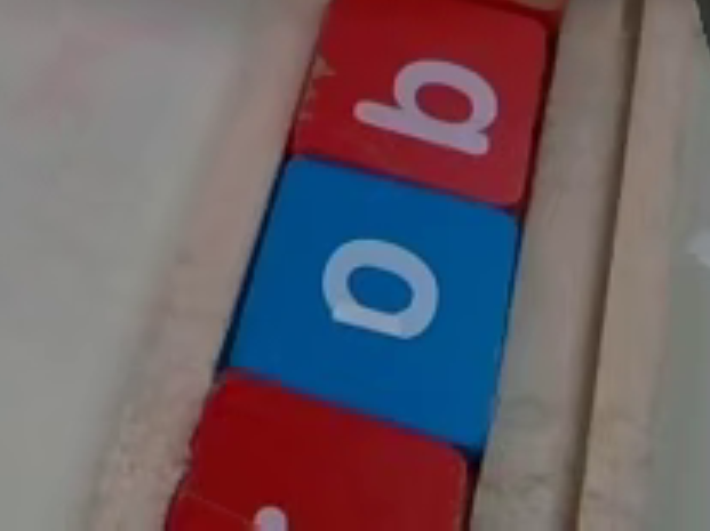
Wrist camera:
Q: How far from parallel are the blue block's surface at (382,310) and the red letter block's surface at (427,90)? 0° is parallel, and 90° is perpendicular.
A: 2 degrees.
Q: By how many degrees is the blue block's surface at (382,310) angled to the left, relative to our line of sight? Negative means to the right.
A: -4
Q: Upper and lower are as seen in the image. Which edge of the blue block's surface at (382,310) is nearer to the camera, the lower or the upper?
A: Lower.
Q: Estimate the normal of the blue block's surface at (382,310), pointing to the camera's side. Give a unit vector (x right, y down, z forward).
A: (0.05, -0.42, -0.91)
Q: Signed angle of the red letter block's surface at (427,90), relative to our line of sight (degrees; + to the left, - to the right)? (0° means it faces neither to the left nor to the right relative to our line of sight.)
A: -8
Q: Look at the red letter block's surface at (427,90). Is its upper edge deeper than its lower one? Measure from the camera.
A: Yep.
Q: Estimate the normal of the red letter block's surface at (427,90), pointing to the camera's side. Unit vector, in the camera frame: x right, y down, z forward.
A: (0.09, -0.42, -0.90)
